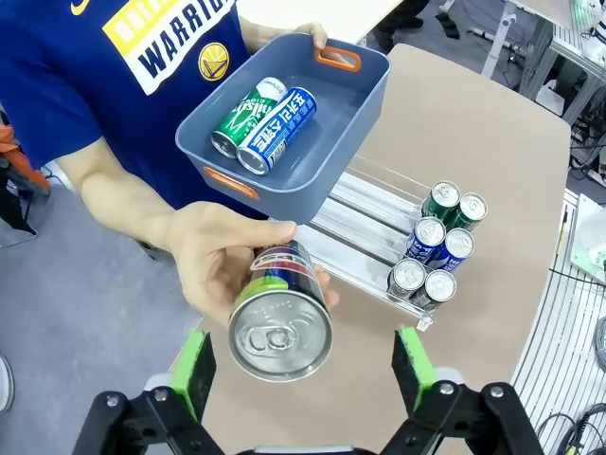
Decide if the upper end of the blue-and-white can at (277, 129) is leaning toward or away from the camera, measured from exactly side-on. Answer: Away from the camera
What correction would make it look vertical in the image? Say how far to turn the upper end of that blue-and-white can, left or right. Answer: Turn it left by 39 degrees
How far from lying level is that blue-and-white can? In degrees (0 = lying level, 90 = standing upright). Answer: 2 degrees
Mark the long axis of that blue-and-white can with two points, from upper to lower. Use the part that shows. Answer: (309, 91) and (246, 168)
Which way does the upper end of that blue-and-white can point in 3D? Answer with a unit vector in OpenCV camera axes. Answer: x=0.51, y=-0.79, z=0.33
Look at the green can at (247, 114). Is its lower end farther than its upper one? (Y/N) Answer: N
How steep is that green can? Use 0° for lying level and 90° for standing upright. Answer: 3 degrees
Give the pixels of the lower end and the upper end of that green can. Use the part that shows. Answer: (215, 148) and (280, 81)
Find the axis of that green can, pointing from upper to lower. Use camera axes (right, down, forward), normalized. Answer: x=-0.54, y=0.77, z=-0.34
